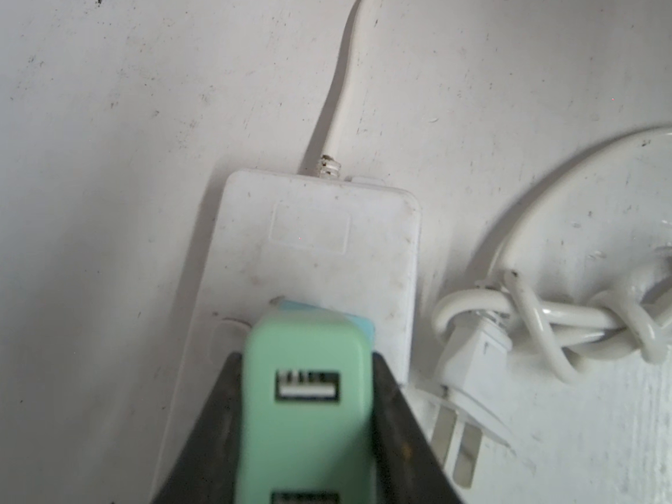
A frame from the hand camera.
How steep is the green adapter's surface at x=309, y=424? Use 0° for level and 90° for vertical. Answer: 13 deg
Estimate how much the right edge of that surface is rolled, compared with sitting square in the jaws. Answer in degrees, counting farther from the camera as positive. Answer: 0
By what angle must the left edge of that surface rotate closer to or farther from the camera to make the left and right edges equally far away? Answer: Turn it 1 deg farther from the camera
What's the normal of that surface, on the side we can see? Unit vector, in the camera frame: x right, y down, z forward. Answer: (0.09, -0.06, -0.99)
